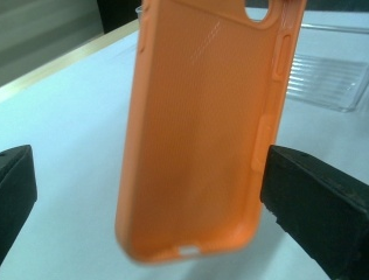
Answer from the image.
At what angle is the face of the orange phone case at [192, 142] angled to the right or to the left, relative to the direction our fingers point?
20° to the right
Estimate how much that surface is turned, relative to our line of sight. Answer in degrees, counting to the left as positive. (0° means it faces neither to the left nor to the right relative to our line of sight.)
-35
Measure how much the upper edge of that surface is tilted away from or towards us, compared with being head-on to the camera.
6° towards us
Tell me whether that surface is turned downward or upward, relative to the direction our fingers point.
Upward
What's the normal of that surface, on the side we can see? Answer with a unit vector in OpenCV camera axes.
(0.55, 0.08, -0.83)
